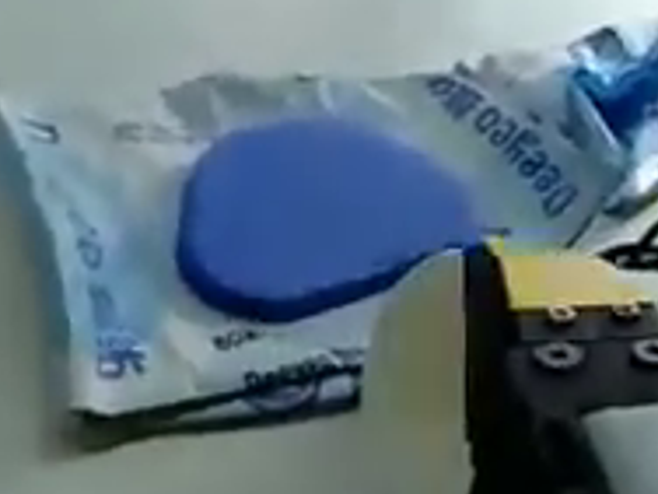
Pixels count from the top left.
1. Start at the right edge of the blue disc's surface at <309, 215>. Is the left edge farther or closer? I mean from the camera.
Closer
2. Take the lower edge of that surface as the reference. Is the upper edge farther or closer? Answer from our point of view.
Farther
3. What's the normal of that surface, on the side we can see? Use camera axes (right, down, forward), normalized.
(0.33, -0.61, -0.72)
